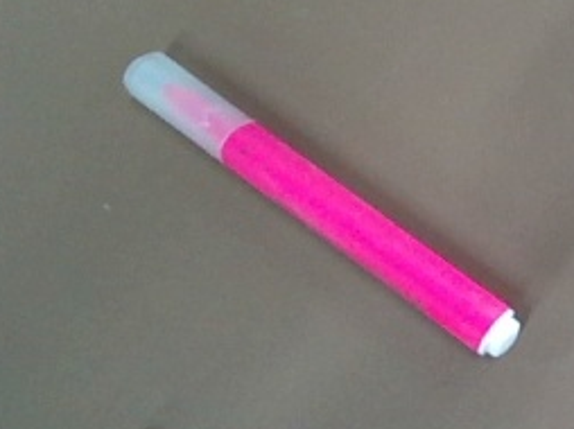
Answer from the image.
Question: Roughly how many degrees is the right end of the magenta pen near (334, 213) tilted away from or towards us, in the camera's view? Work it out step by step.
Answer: Ends: right (512, 343); left (130, 63)
Axis, left to right (right, down, forward): x=0.74, y=0.57, z=-0.36
Result: 20 degrees towards.

